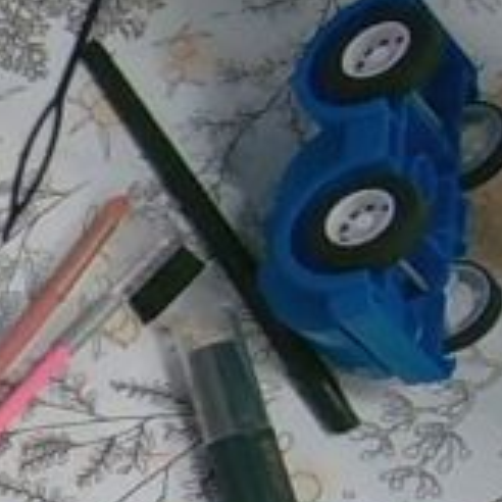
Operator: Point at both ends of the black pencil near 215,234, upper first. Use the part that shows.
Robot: 86,42 and 347,431
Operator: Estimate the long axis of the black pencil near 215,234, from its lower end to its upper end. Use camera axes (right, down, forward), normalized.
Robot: x=-0.53, y=-0.83, z=0.17
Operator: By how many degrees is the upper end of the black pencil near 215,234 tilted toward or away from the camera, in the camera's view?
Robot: 11 deg away.
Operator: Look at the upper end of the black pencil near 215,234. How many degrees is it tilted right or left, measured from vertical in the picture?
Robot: 34 deg left.
